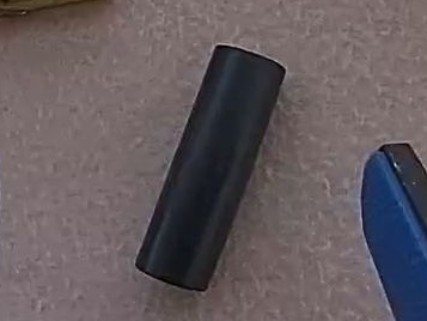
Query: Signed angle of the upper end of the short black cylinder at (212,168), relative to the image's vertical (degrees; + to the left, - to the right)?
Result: -19
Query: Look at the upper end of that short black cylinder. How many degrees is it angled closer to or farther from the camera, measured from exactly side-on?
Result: 0 degrees
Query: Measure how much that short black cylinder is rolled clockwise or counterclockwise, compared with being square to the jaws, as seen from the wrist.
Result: CW by 21 degrees
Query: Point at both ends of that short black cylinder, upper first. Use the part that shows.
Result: (251,51) and (171,284)
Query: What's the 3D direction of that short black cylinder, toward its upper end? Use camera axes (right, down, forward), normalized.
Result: x=0.32, y=-0.95, z=0.00
